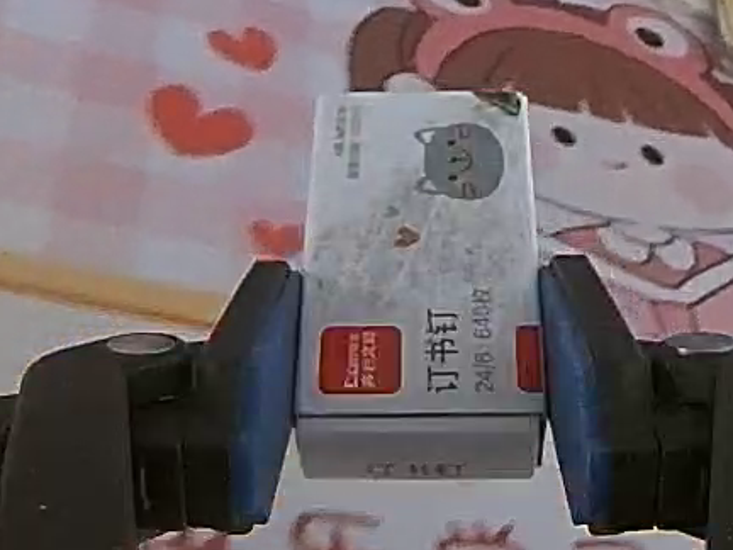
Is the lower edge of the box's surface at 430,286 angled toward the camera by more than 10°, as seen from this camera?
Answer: yes
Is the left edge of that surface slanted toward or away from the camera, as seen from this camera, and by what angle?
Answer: 2° away
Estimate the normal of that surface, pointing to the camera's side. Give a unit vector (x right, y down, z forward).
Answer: [-0.08, -0.44, -0.90]
